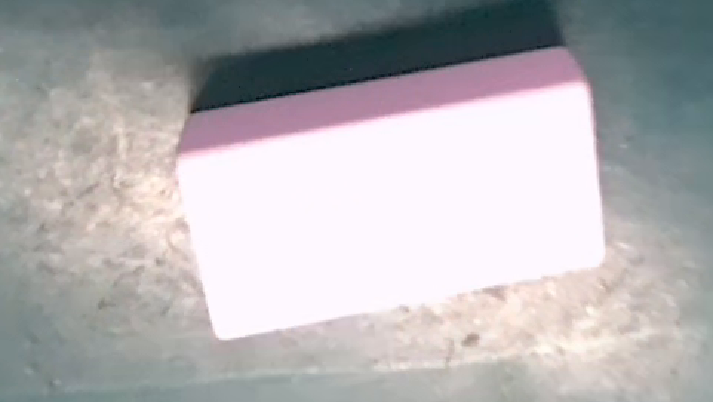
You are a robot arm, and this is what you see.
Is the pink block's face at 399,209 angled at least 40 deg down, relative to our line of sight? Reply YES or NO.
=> NO
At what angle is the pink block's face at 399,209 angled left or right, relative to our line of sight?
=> Right by 4 deg
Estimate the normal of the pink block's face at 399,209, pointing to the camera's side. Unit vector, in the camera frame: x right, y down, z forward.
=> [0.02, 0.46, -0.89]
